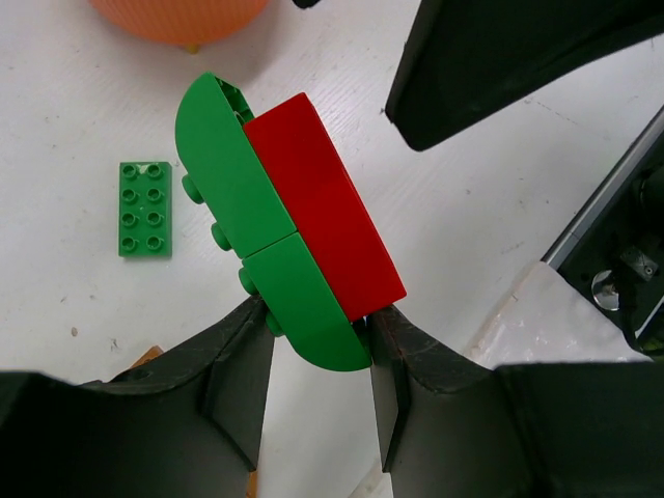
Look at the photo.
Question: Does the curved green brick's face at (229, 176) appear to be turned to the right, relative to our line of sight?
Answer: no

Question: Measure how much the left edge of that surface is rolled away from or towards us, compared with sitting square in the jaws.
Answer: 4 degrees away

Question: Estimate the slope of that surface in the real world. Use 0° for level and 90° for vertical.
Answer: 25 degrees

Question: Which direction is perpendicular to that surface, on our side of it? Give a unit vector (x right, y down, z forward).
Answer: (-0.07, 0.27, -0.96)

